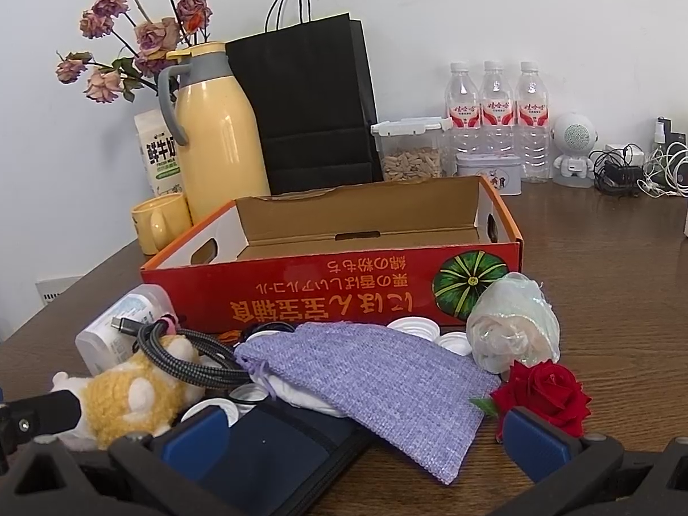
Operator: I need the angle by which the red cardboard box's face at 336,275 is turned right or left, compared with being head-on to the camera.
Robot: left by 11°
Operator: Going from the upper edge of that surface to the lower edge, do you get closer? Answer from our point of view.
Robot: no
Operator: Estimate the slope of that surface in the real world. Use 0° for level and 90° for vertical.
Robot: 88°
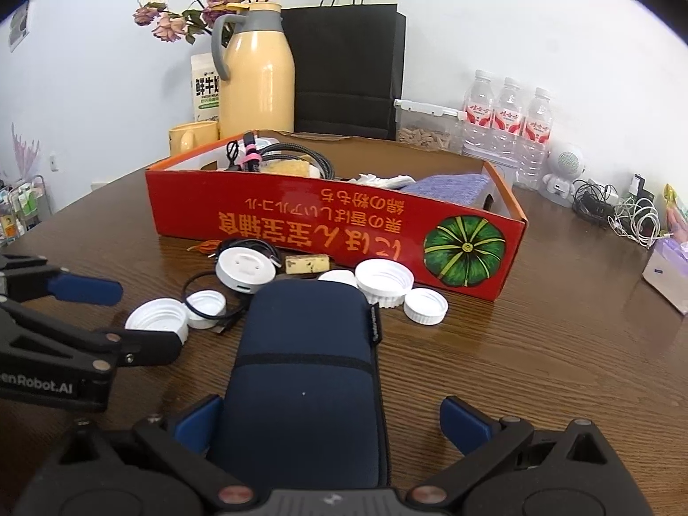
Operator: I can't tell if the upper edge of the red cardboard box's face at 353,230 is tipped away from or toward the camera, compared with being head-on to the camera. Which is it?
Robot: toward
